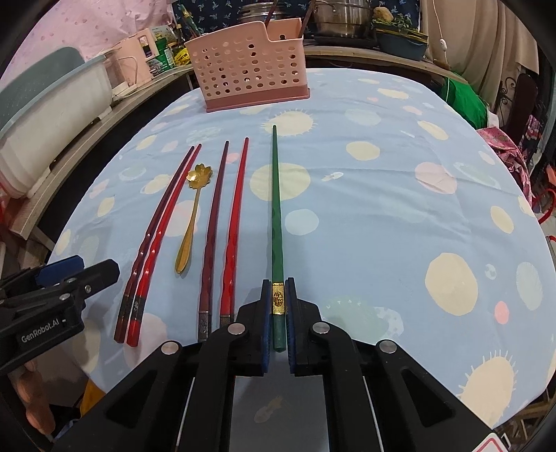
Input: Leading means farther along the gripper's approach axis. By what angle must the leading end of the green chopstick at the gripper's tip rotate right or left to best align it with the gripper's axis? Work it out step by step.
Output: Ends: upper (274, 125); lower (279, 352)
Axis, lower to upper (right, down, forward): [-0.02, -0.76, 0.65]
Fingers: [0.00, -0.22, 0.98]
Result: turn it 2 degrees right
